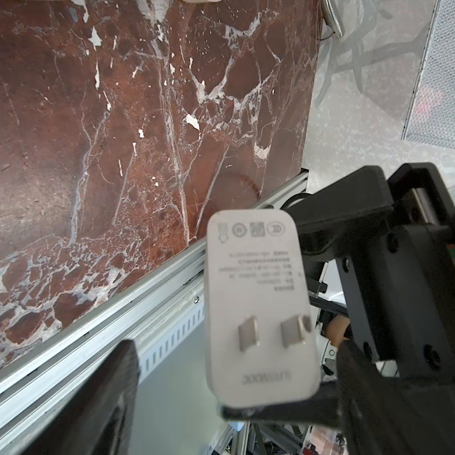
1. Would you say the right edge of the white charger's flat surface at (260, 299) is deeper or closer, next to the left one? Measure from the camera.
deeper
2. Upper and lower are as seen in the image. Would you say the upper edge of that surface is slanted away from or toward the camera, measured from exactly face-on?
away from the camera
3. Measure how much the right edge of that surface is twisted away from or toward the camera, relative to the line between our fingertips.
away from the camera by 6 degrees
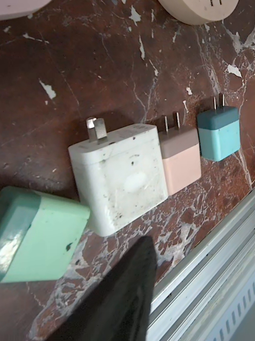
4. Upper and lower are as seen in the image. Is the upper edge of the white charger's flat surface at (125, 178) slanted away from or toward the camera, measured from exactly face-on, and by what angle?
toward the camera by 14 degrees
